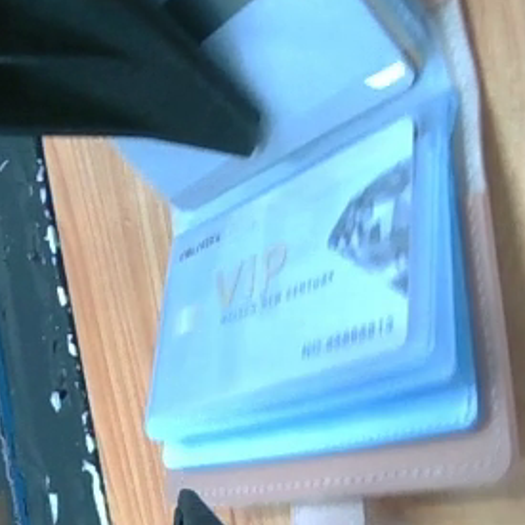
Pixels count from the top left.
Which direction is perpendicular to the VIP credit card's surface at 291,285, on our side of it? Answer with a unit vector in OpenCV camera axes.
(-0.70, -0.36, -0.62)

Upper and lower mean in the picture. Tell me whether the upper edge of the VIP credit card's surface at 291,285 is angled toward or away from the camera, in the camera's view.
Away from the camera

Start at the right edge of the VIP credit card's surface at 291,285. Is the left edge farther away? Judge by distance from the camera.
Yes

